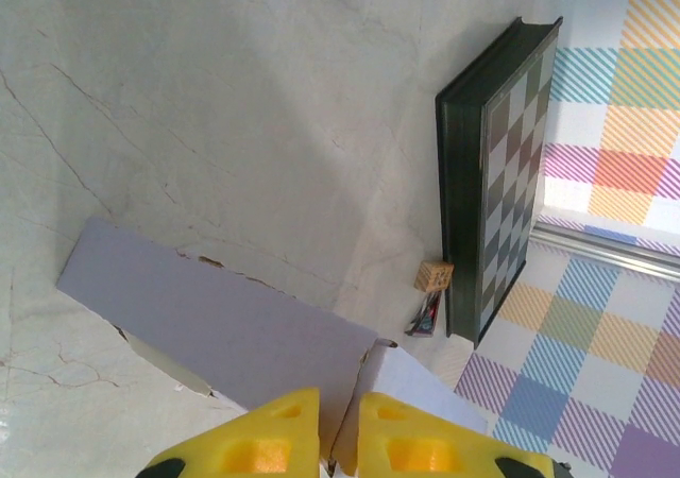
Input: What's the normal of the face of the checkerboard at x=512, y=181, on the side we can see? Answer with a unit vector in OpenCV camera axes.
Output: [0.78, 0.29, -0.56]
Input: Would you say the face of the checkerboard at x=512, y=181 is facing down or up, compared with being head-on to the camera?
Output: Down.
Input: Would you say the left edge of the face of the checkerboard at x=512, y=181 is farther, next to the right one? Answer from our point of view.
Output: No.
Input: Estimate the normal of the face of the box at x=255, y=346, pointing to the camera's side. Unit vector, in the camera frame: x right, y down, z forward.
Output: [-0.44, -0.34, -0.83]
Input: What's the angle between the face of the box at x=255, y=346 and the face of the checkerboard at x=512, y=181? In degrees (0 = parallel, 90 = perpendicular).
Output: 89 deg.
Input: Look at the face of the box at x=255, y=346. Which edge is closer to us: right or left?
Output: Right.
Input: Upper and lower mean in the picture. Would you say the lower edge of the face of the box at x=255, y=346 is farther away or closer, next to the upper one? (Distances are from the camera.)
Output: Closer.
